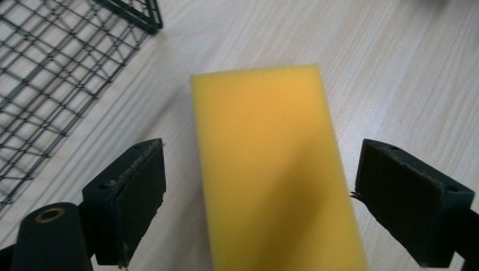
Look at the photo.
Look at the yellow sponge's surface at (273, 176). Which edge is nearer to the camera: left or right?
Left
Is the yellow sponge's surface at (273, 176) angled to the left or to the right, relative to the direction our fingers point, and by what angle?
Right by 5°
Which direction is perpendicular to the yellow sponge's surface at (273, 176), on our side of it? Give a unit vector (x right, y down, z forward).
x=0.08, y=-0.21, z=-0.97
